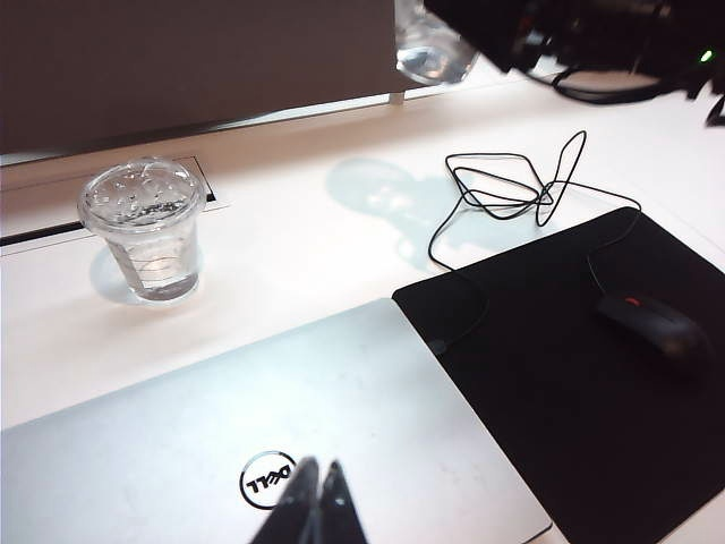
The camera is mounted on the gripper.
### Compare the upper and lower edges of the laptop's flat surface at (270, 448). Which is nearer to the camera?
the lower edge

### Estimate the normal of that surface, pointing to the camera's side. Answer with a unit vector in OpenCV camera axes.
[0.08, -0.69, -0.72]

